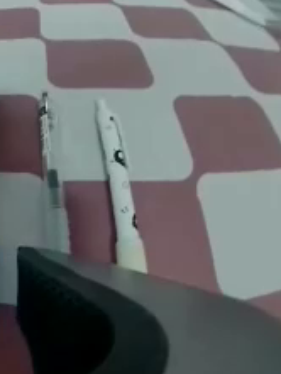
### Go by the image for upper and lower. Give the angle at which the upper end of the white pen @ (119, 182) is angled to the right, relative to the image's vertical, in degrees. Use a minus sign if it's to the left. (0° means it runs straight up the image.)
-10

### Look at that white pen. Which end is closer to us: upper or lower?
Lower

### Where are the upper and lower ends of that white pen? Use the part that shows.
(102, 98) and (132, 273)

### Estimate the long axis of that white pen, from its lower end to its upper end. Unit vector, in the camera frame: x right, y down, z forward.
[-0.19, -0.91, 0.38]

